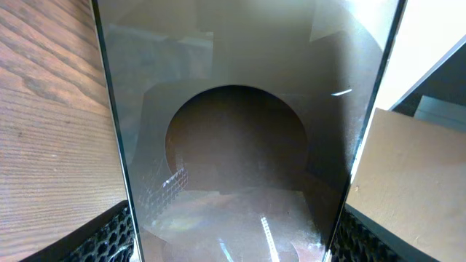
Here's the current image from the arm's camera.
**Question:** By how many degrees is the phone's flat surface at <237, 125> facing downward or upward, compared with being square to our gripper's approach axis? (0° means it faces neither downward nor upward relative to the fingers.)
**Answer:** up by 4 degrees

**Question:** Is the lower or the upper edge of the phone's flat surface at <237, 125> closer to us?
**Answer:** upper

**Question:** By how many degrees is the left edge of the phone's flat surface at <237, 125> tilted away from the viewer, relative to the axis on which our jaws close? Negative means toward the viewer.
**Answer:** 1

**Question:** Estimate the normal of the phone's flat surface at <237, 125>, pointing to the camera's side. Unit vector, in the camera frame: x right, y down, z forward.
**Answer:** x=-0.03, y=0.38, z=-0.92

